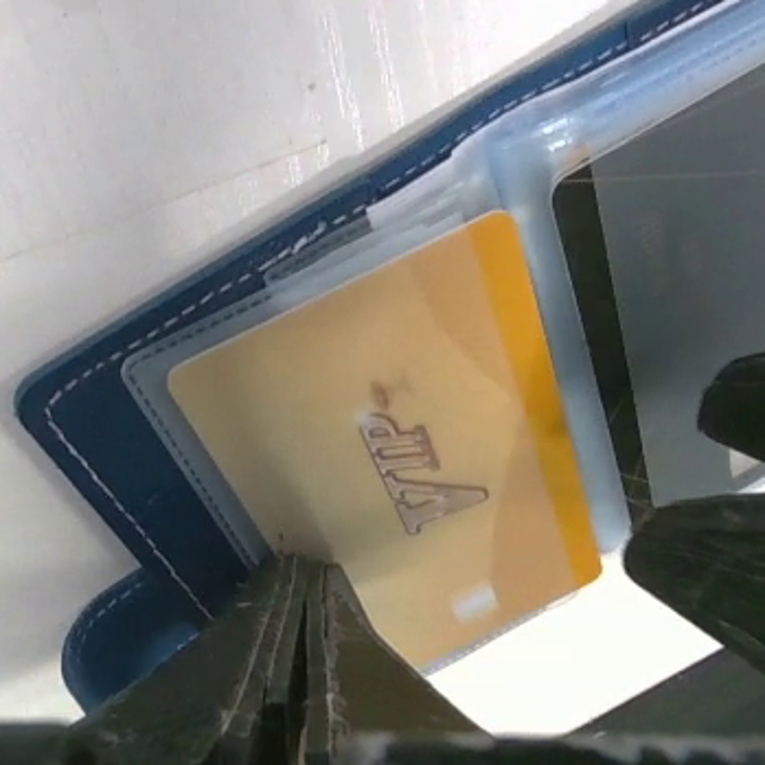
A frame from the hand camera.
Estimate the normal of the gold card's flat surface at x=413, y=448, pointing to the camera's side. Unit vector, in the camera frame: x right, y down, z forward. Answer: x=0.33, y=0.45, z=-0.83
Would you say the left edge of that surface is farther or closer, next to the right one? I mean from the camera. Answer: Closer
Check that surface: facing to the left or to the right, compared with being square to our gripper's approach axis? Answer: Right
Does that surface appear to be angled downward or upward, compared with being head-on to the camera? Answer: Down
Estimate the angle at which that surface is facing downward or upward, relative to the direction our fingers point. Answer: 16 deg up
